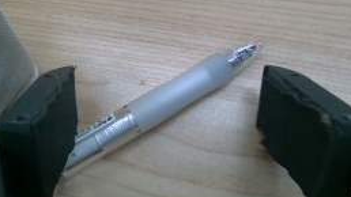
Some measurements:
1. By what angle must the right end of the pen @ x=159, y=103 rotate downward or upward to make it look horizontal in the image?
turn it 31° downward
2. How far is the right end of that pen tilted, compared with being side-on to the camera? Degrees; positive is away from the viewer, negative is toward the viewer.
6
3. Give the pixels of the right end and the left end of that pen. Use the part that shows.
x=261, y=43 and x=57, y=164
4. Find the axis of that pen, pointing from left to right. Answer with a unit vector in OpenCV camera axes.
x=0.85, y=-0.51, z=0.14
